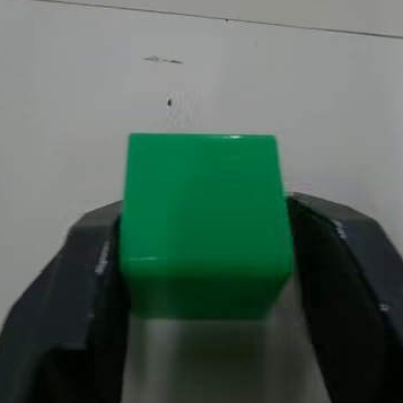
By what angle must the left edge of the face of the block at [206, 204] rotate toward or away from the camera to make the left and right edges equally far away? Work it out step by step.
Normal (right, down, forward): [0.03, -0.53, -0.85]
Result: turn it away from the camera by 3°
